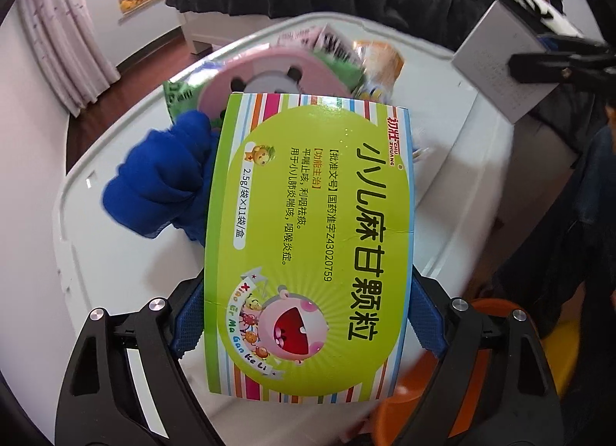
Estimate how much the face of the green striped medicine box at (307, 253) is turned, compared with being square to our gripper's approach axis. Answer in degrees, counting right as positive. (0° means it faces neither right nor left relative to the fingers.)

2

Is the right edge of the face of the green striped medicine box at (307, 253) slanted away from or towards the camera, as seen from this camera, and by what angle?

away by 2 degrees

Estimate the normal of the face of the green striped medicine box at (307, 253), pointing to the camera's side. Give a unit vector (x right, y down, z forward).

x=0.03, y=-0.09, z=-1.00

